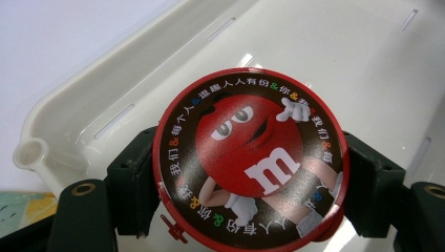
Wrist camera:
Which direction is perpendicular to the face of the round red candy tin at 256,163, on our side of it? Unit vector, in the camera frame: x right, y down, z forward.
[0.03, -0.40, -0.92]

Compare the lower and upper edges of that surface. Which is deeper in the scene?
The upper edge.

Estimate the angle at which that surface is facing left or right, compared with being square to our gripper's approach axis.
2° right.

